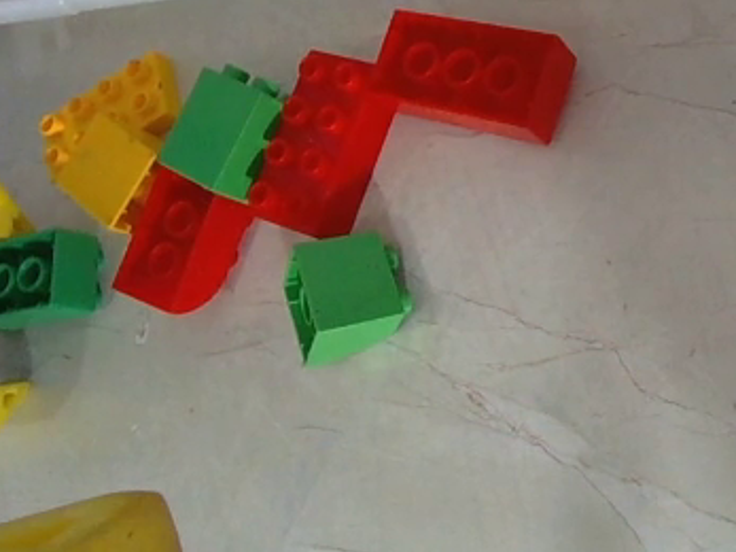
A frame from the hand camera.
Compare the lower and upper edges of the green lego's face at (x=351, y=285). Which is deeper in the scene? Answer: the upper edge
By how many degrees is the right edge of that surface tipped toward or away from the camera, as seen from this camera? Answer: 9° away from the camera
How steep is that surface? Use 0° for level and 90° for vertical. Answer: 45°
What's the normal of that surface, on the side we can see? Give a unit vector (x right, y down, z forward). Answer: x=0.16, y=-0.44, z=-0.88
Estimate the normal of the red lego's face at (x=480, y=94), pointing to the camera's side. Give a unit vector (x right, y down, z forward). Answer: x=-0.57, y=-0.15, z=-0.81
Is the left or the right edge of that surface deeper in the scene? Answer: the left edge
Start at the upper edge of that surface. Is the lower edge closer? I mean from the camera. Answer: yes
